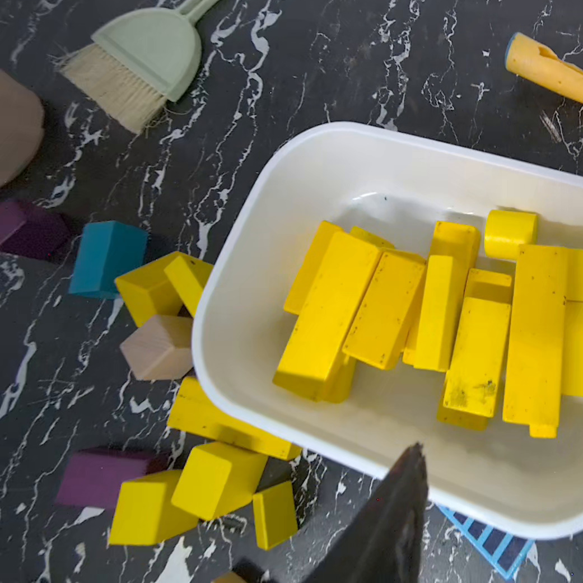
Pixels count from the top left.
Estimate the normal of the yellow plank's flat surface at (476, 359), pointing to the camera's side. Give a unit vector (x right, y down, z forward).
x=-0.60, y=-0.19, z=-0.78

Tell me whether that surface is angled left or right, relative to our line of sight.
Left.

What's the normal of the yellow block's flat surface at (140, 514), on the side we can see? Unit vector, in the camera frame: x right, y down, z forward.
x=-0.58, y=-0.14, z=-0.80

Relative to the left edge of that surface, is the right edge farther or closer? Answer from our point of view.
Closer.

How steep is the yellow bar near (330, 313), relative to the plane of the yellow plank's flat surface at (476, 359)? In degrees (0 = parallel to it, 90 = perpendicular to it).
8°.

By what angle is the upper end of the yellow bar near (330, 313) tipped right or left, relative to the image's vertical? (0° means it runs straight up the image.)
20° right.

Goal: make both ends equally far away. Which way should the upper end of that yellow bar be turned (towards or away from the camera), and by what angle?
Turn it 12° away from the camera.

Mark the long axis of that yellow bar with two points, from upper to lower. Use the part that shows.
(357, 237) and (299, 396)

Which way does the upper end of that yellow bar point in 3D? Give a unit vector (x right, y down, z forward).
x=0.30, y=-0.94, z=-0.18

